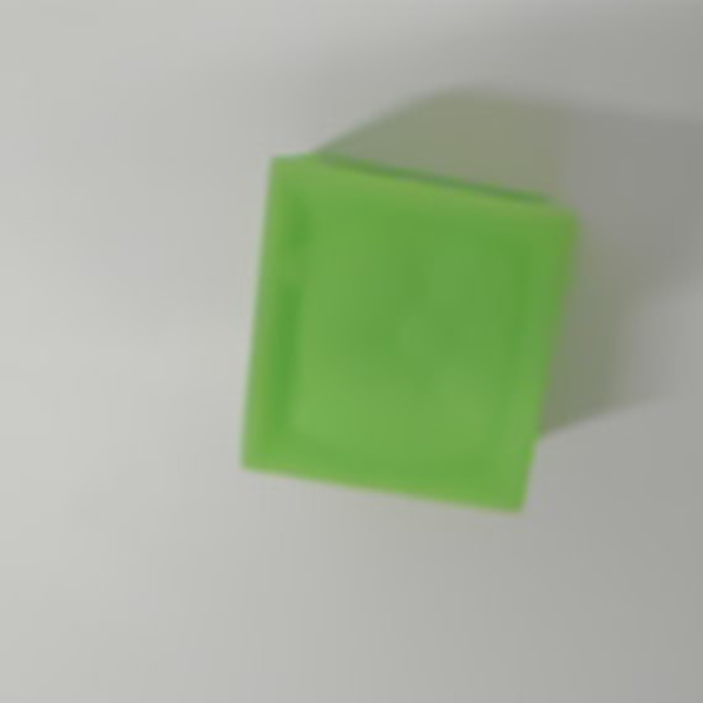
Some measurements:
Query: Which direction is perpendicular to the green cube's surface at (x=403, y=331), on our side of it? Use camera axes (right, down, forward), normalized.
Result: [-0.05, 0.18, -0.98]
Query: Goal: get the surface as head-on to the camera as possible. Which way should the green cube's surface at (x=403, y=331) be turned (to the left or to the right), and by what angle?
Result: Turn it 1 degree right.
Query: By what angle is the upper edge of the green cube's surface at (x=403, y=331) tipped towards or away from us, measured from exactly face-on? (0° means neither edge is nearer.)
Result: 10 degrees towards.
